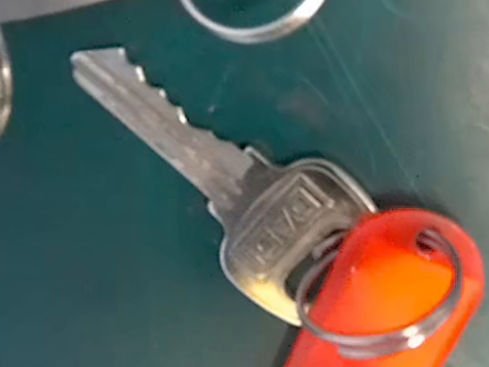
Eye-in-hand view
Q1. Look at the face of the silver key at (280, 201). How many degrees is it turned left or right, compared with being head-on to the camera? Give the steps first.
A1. Normal (right, down, forward): x=-0.26, y=0.30, z=-0.92
Result: Left by 13 deg

